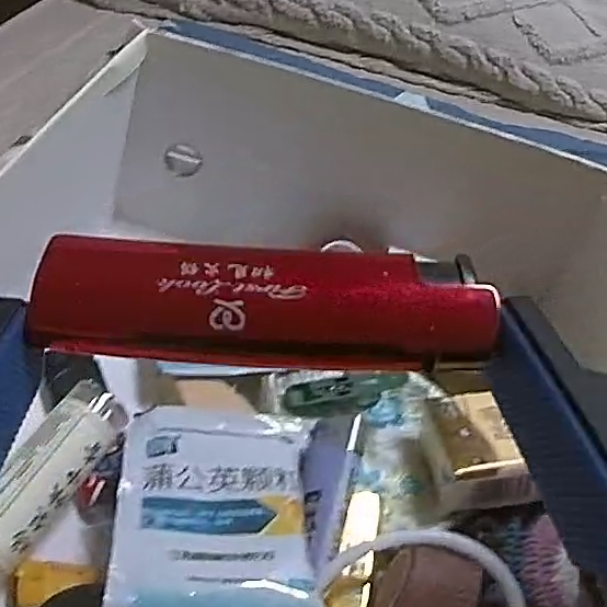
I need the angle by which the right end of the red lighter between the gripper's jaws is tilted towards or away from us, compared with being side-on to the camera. 1 deg away
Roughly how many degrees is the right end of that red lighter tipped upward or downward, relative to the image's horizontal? 4 deg down
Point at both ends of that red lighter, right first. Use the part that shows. x=501, y=321 and x=28, y=284
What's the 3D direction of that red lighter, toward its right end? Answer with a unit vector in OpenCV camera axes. [0.99, 0.07, 0.07]
